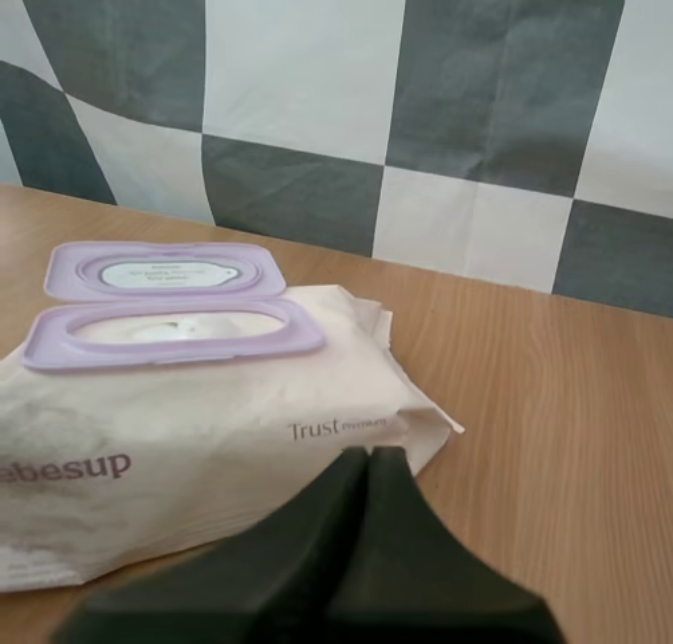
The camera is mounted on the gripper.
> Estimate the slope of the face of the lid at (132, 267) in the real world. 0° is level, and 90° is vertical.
10°.
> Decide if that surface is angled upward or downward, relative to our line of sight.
Upward.
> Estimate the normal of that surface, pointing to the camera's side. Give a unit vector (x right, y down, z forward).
x=0.15, y=-0.86, z=-0.48
